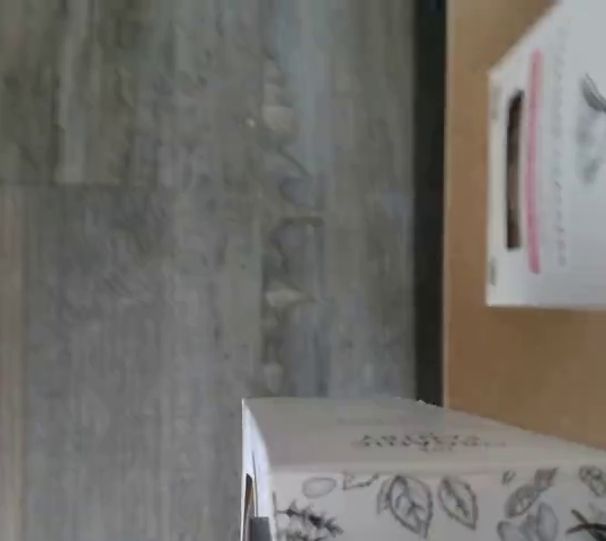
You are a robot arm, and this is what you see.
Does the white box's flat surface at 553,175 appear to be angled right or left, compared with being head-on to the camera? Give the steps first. Normal (right, down, forward): x=-1.00, y=-0.01, z=-0.07
Result: Left
